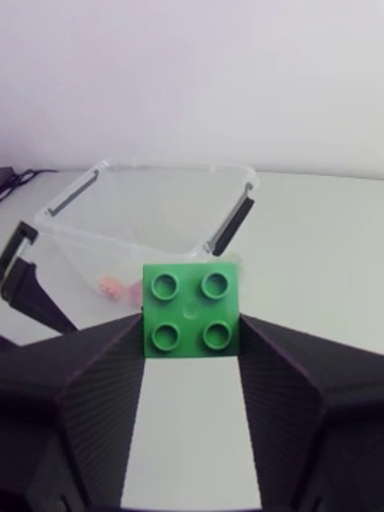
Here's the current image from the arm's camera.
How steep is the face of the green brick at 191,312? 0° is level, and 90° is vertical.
39 degrees
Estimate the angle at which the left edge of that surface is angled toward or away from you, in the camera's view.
0 degrees
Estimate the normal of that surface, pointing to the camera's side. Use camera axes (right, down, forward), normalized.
x=0.00, y=-0.16, z=-0.99
